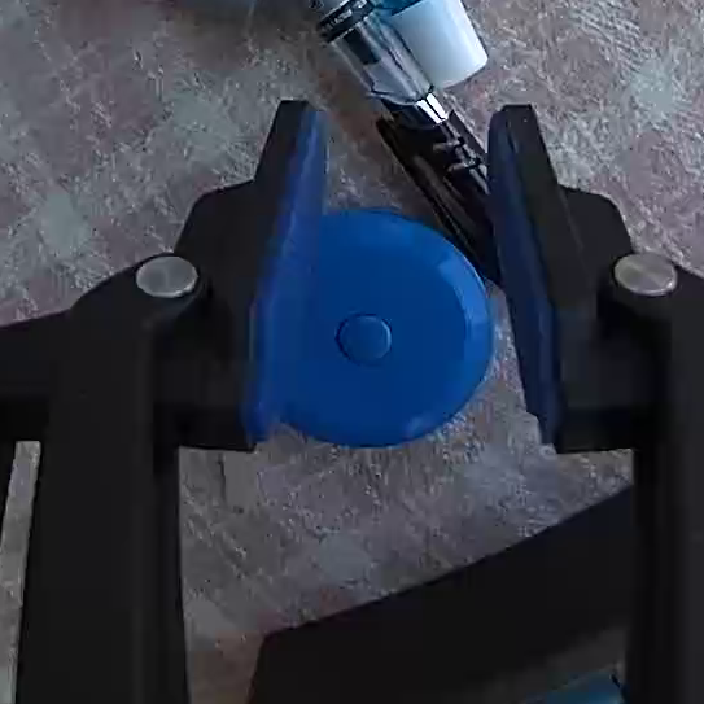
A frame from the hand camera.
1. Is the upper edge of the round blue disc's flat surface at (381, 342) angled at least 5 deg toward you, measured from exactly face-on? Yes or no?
yes
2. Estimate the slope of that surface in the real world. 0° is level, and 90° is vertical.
1 deg
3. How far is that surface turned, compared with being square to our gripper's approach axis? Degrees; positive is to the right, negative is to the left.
2
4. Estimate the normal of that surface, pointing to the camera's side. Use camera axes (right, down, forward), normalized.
x=-0.03, y=0.30, z=-0.95
